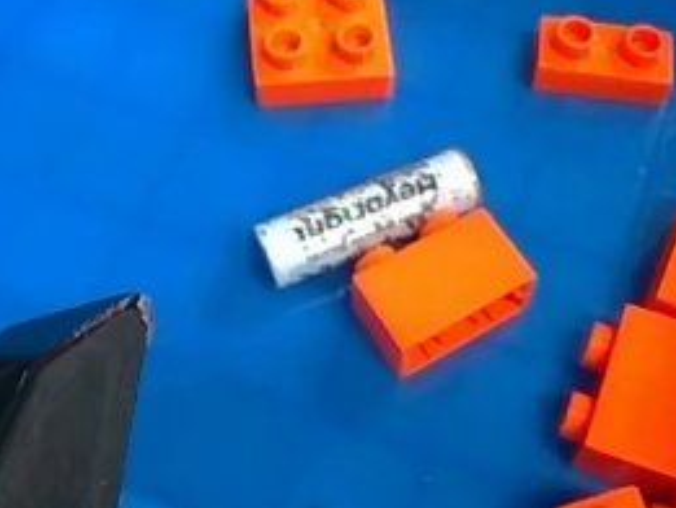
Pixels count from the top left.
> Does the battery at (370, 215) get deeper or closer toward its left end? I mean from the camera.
Closer.
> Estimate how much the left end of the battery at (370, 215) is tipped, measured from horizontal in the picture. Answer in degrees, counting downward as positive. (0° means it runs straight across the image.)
23
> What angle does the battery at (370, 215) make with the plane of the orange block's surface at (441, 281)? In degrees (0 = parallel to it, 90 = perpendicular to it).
0 deg.
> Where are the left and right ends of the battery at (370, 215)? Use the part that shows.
(265, 260) and (475, 170)
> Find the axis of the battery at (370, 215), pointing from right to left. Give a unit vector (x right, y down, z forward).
(-0.90, 0.39, -0.19)
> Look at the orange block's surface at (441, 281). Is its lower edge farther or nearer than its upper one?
Nearer.
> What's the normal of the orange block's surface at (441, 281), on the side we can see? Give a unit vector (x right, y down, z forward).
(0.02, -0.39, -0.92)
